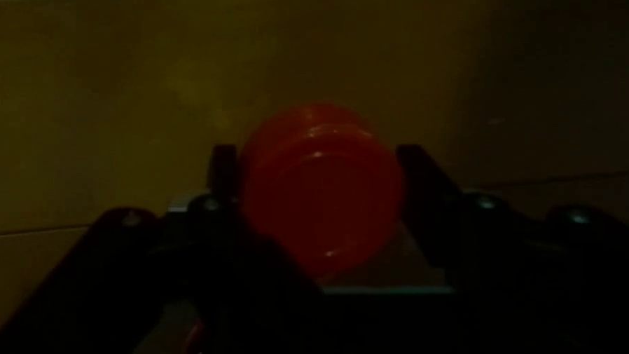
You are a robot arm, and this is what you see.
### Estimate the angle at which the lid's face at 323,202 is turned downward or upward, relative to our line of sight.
29° downward

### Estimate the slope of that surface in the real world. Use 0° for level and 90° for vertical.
9°

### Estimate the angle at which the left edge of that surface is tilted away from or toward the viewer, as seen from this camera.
13° toward the viewer

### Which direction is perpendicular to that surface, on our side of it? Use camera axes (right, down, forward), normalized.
x=0.19, y=0.43, z=-0.88

